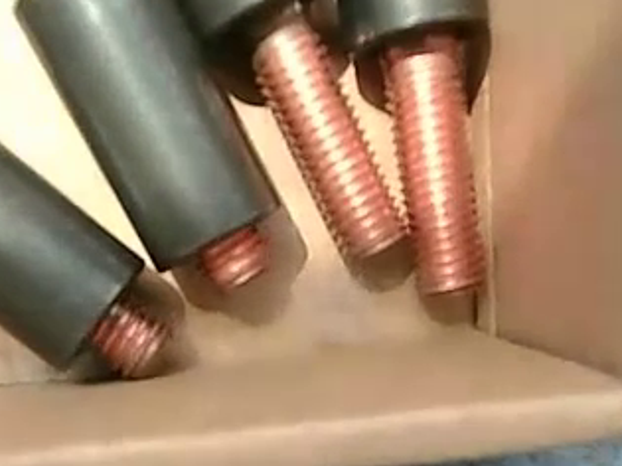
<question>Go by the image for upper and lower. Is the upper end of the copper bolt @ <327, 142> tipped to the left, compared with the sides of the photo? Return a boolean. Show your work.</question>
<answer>Ends: upper <273, 21>; lower <377, 254>
Result: True</answer>
